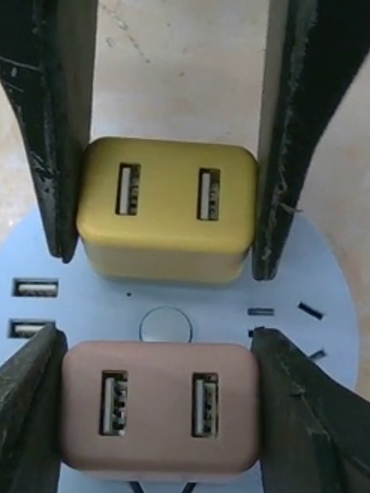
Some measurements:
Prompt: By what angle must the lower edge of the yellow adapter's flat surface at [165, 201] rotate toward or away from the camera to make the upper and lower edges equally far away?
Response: Turn it 17 deg away from the camera

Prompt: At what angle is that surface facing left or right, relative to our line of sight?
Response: 0 deg

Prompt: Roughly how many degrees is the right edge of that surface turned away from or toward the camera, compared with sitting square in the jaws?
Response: 1 deg away

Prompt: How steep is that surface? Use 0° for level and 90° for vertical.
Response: 5 deg

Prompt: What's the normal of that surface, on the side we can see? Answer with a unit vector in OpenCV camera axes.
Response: x=0.02, y=-0.23, z=-0.97

